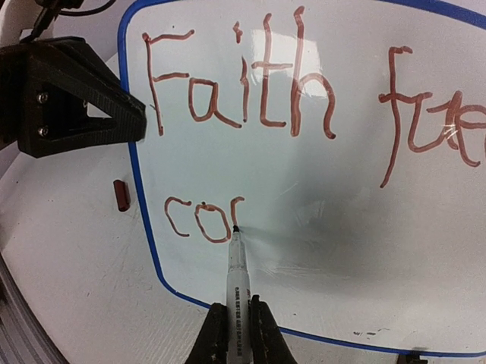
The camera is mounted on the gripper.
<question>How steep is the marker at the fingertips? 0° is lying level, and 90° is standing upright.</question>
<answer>33°</answer>
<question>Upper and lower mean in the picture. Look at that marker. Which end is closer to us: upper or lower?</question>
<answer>lower</answer>
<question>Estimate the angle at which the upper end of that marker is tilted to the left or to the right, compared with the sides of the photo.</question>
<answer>2° left</answer>
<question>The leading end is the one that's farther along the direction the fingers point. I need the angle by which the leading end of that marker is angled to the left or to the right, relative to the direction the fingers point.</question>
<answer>1° left</answer>
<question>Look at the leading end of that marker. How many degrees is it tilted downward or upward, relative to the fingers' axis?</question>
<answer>2° down</answer>
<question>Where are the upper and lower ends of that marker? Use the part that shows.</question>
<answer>x=236, y=226 and x=240, y=363</answer>
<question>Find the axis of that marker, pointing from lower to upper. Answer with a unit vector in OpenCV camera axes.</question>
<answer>x=-0.04, y=-0.41, z=0.91</answer>
